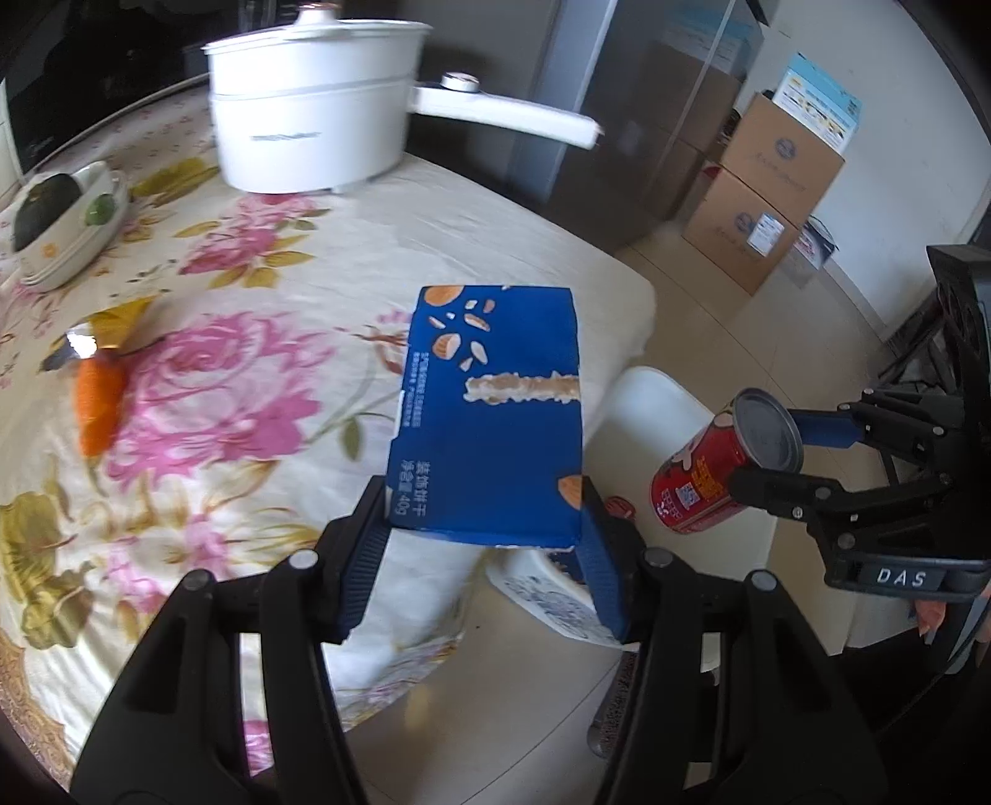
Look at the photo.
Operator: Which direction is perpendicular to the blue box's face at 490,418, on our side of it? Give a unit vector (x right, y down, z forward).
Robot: (-0.01, -0.38, -0.92)
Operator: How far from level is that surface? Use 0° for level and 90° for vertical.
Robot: 16°
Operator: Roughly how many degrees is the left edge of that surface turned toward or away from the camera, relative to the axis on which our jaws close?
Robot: 3° away
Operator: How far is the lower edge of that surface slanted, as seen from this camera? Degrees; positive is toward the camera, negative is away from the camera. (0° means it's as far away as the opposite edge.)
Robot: 20
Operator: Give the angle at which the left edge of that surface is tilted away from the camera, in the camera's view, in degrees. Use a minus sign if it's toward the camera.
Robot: 1
